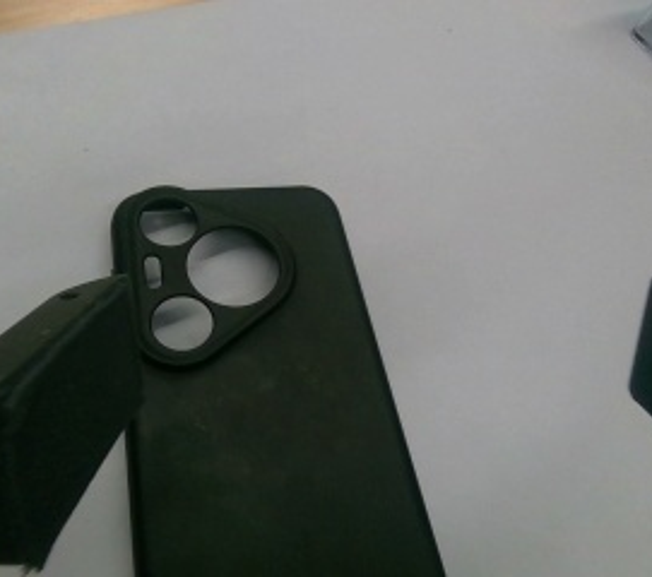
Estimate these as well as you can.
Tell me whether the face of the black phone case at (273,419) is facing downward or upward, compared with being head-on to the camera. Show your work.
Normal (right, down, forward): [0.24, -0.46, -0.86]
Result: upward
